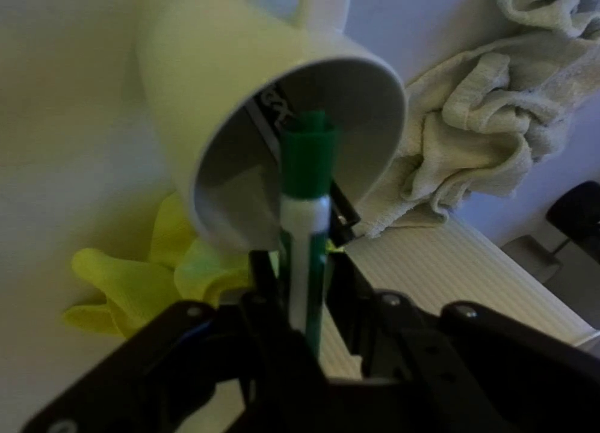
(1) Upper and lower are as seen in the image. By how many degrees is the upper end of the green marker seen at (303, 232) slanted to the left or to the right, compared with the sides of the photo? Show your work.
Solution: Ends: upper (306, 111); lower (301, 355)
Result: 1 deg to the right
